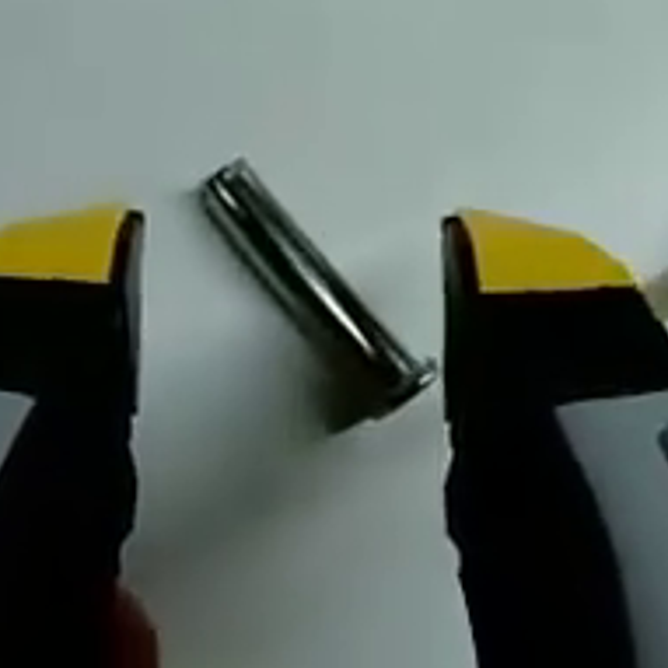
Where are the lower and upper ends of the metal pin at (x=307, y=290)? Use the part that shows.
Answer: (x=406, y=402) and (x=213, y=172)
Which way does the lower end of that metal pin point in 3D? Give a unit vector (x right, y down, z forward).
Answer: [0.62, 0.78, 0.10]
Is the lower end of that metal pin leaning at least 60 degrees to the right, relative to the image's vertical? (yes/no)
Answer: No
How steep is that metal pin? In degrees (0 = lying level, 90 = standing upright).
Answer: 2 degrees
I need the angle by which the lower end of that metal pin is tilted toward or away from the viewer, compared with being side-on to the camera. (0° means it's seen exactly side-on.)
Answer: Away by 2 degrees
